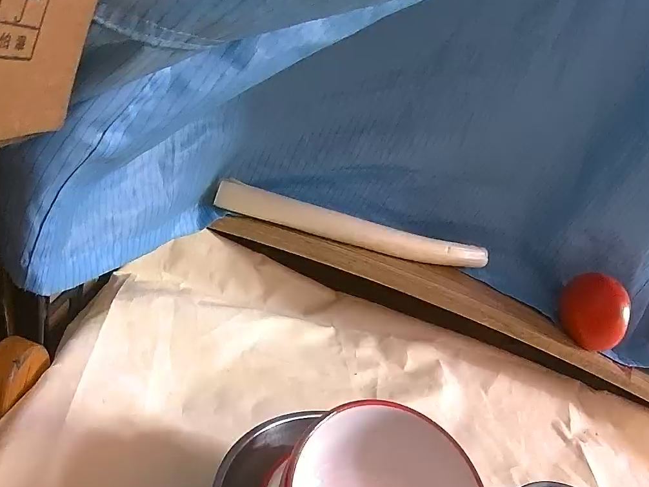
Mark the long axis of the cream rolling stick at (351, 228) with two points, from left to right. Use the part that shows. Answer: (214, 198) and (485, 269)
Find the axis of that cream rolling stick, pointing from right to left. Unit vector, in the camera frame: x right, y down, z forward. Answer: (-0.93, -0.22, -0.30)
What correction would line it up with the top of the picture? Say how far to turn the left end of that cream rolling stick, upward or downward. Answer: turn it 15 deg down
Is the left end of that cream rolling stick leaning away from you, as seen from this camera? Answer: nope
